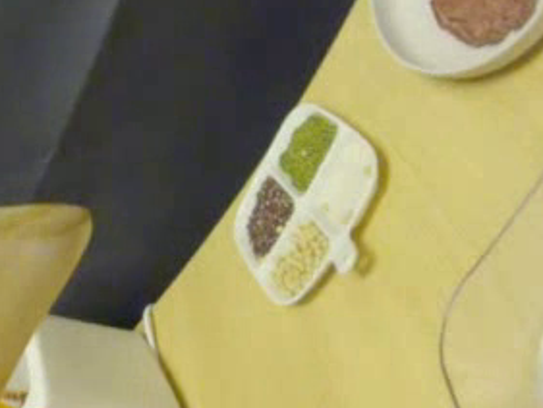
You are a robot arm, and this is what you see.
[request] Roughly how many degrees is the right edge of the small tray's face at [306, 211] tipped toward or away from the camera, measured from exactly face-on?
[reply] Toward by 52°.
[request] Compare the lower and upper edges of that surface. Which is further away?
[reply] Upper.
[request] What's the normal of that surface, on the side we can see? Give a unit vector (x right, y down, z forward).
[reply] [-0.80, -0.27, -0.54]
